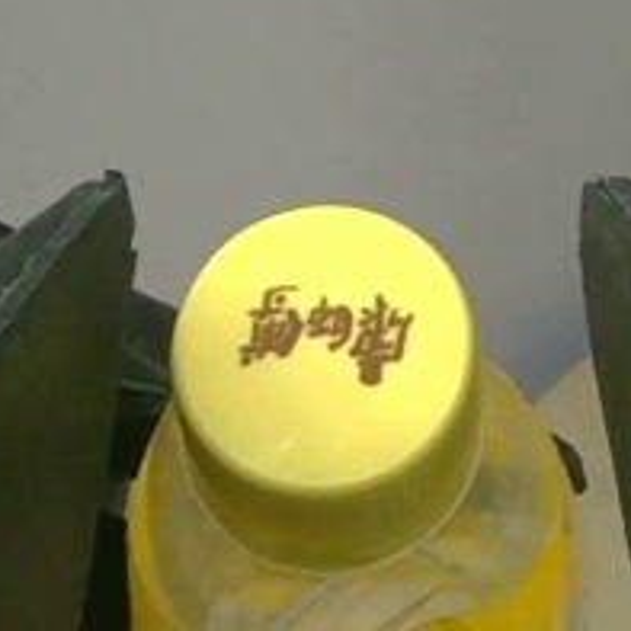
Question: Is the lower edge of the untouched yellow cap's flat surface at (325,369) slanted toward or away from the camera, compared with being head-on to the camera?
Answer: Toward the camera.

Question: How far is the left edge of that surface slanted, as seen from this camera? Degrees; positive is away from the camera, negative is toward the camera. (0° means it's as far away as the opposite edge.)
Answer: 6

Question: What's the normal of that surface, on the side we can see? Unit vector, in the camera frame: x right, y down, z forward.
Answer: (-0.09, -0.49, -0.86)

